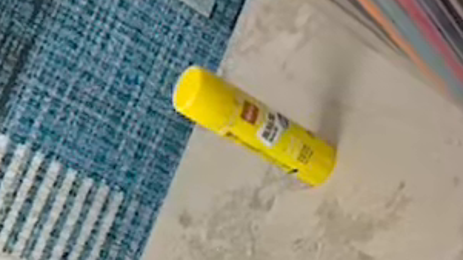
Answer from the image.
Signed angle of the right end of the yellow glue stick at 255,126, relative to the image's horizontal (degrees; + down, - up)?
30
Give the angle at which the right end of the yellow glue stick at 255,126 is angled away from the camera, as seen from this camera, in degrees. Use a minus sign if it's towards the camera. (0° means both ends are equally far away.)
30
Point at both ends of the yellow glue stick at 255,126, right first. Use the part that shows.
332,170 and 177,81
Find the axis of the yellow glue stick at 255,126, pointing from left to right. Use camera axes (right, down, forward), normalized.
x=0.78, y=0.40, z=0.48
